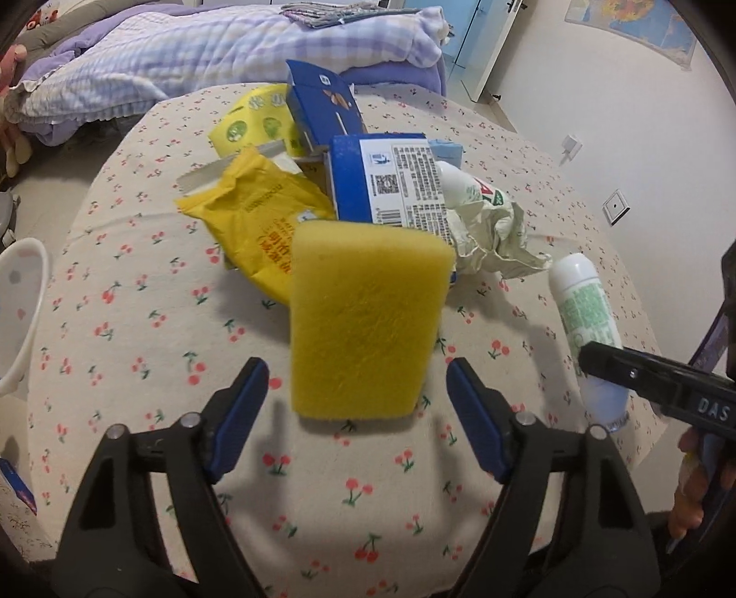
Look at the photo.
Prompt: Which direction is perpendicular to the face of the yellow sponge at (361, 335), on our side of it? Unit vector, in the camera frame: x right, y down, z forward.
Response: [0.17, 0.44, -0.88]

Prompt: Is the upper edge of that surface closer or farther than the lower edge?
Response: closer

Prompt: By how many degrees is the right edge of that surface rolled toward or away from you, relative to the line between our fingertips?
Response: 7° away

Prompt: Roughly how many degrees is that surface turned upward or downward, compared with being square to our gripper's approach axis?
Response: 9° down

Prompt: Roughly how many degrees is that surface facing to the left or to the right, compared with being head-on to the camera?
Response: 11° right

